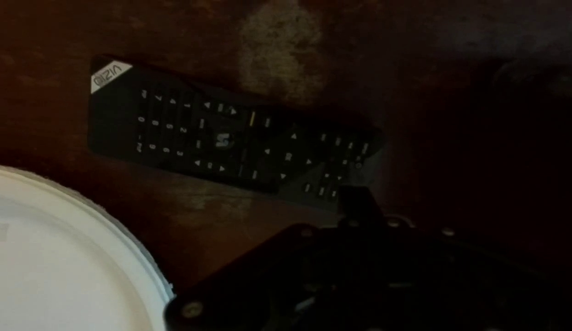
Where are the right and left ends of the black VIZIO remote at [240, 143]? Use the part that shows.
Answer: [374, 181] and [83, 99]
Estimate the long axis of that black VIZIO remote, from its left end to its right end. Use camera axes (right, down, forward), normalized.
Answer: (0.96, 0.27, 0.12)
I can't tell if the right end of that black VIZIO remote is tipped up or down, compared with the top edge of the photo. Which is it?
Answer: Down
